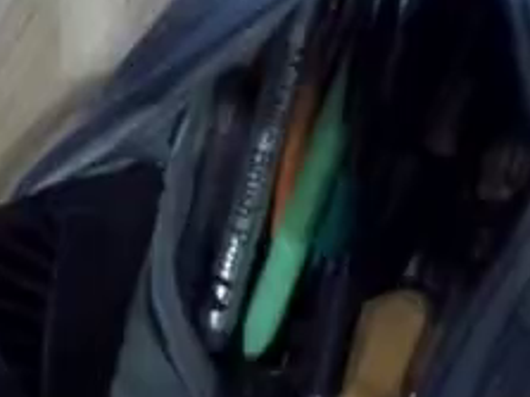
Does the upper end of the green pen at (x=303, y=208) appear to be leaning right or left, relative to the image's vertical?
right

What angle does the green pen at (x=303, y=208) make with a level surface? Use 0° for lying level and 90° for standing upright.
4 degrees

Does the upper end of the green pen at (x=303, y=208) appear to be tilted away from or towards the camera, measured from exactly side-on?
towards the camera

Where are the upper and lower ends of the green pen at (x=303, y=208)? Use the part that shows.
(x=353, y=63) and (x=251, y=358)

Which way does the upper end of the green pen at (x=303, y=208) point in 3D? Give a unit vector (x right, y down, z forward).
[0.29, -0.90, -0.33]

